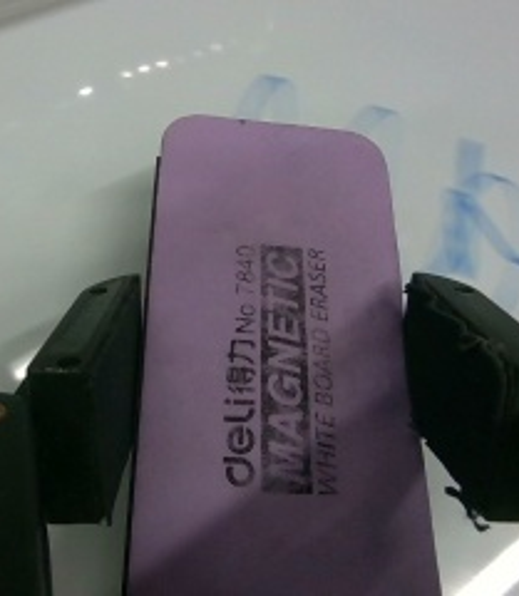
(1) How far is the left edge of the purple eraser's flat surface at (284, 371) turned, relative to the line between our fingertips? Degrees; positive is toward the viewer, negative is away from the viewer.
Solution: 6
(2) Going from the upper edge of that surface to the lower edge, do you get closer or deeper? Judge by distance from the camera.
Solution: Closer
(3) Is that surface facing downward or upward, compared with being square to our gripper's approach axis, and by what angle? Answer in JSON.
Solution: {"direction": "up", "degrees": 41}
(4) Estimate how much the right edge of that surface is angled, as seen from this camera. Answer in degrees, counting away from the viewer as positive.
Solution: 12
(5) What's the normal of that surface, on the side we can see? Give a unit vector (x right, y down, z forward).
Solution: [0.16, -0.40, -0.90]
